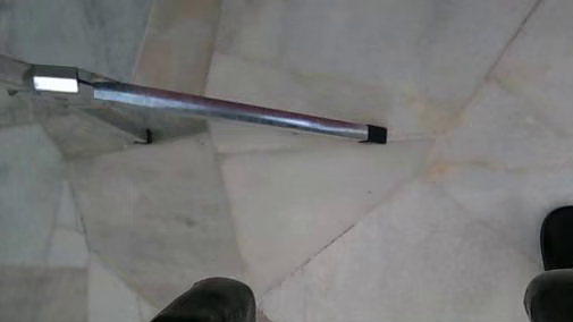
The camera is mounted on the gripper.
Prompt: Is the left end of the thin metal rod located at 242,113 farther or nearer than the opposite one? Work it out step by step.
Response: Ends: left 92,90; right 370,133
Axis, right to left (right, down, forward): x=-0.87, y=-0.07, z=-0.48
Result: nearer

